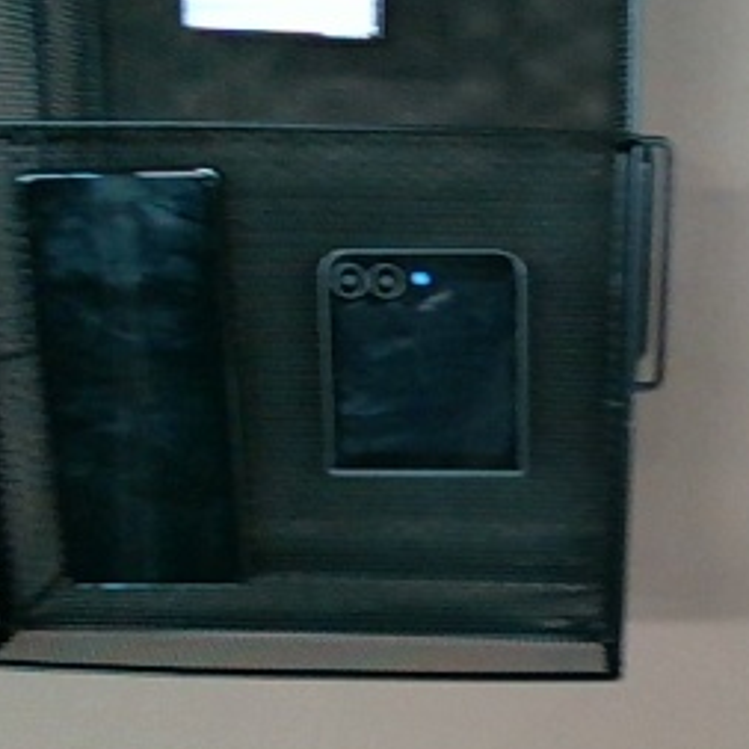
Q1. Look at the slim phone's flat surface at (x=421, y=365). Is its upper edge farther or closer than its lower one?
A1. Closer.

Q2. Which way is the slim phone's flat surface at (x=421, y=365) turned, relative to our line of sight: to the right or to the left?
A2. Left.

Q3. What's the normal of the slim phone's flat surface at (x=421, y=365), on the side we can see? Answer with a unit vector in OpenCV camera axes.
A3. (-0.18, 0.17, -0.97)

